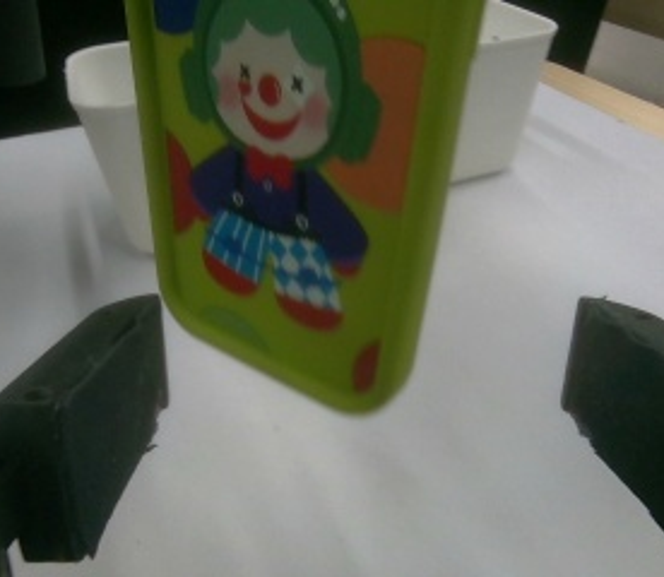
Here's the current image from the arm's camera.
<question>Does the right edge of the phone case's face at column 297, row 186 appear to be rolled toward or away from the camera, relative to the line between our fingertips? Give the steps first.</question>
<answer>Normal (right, down, forward): x=-0.52, y=0.40, z=-0.75
Line between the fingertips: x=1.00, y=0.01, z=0.04
Result: Toward.</answer>
